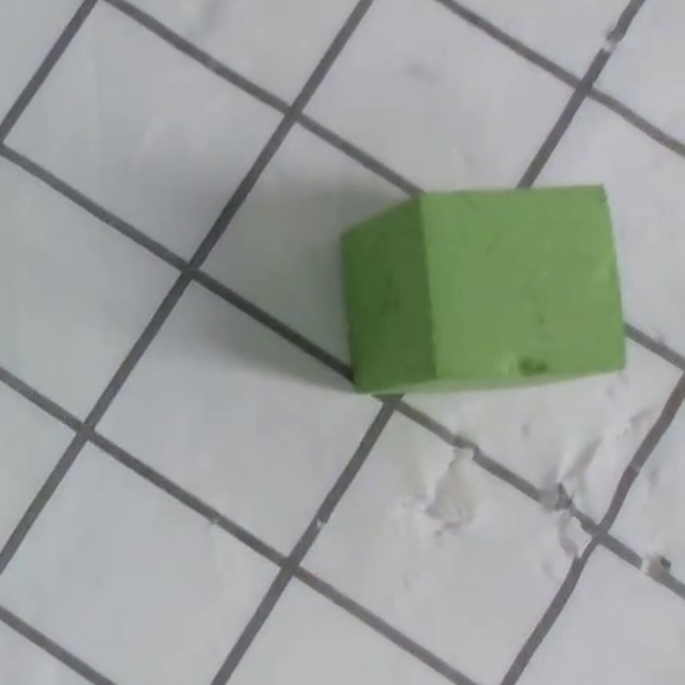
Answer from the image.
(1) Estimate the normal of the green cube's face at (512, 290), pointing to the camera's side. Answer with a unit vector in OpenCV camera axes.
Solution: x=0.38, y=-0.14, z=-0.91
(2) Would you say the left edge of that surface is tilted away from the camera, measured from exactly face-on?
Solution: no
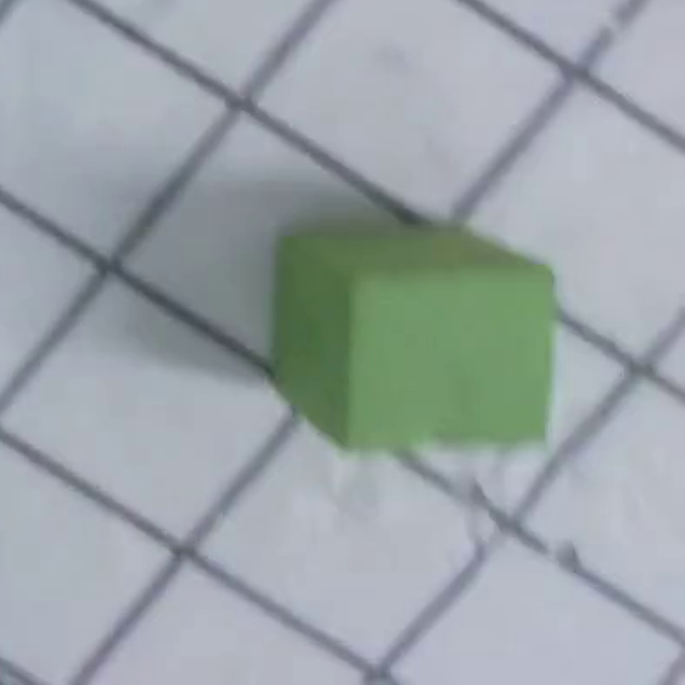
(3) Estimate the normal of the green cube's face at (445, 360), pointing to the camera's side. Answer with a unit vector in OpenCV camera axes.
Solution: x=0.36, y=0.30, z=-0.88
